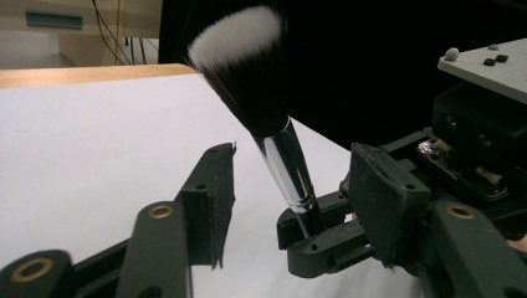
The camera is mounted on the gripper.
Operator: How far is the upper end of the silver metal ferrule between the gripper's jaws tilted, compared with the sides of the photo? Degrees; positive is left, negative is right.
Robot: 21
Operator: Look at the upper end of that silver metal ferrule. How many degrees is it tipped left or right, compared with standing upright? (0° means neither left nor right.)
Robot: 30 deg left.
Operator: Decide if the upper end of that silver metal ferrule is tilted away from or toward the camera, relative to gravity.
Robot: Toward.
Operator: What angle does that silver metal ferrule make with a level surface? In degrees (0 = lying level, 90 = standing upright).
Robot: 52 deg.
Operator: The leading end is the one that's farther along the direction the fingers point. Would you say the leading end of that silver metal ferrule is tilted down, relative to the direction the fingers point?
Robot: Yes.
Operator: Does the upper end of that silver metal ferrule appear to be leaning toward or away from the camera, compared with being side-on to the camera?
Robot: Toward.
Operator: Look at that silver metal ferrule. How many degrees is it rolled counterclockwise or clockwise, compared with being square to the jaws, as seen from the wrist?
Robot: 20 deg counterclockwise.
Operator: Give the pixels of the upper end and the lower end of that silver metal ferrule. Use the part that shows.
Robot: (x=273, y=126) and (x=306, y=212)
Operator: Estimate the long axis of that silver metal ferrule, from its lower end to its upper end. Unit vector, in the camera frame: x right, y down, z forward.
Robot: (-0.30, -0.67, -0.68)
